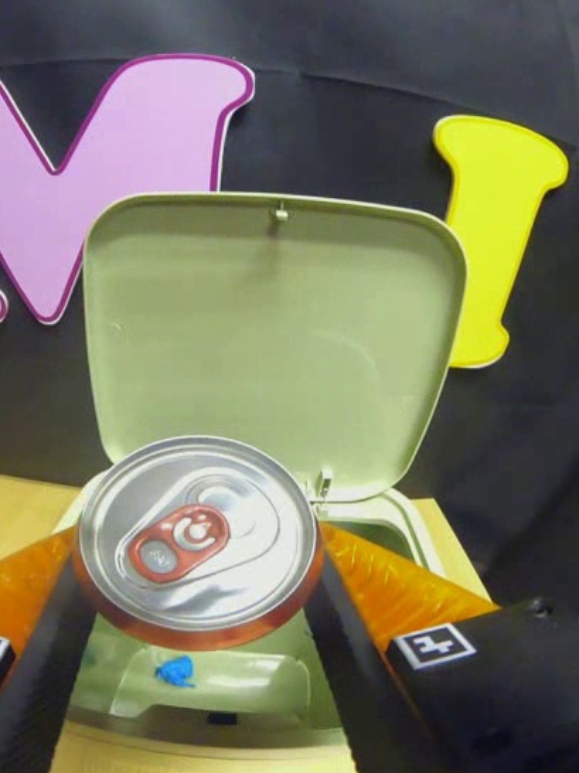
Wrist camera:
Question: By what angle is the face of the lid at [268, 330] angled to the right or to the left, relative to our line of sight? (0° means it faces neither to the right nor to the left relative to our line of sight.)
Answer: 0°

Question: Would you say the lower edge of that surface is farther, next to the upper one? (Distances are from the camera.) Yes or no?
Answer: yes

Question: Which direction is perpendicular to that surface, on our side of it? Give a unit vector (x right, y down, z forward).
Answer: x=0.04, y=0.51, z=-0.86

